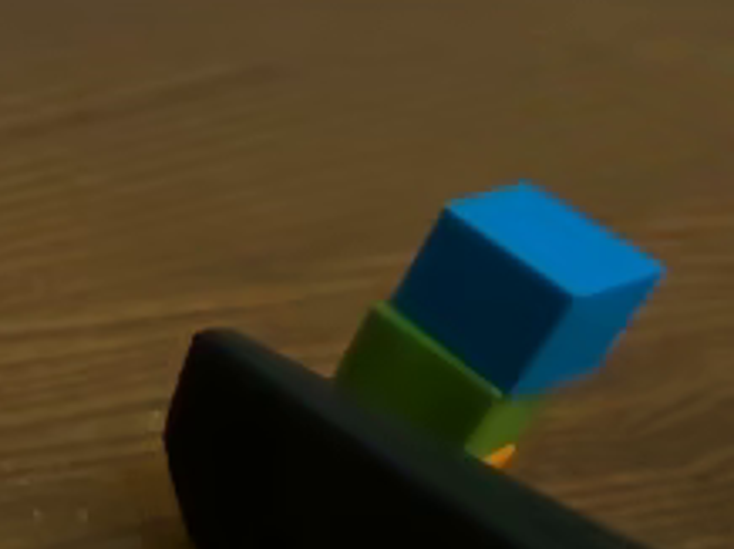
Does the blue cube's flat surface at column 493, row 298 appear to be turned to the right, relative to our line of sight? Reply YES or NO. NO
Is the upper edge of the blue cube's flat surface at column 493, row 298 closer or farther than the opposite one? closer
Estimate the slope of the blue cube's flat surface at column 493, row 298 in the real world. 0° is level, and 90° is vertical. 88 deg
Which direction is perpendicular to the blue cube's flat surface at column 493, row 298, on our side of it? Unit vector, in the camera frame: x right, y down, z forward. [-0.58, 0.28, -0.76]
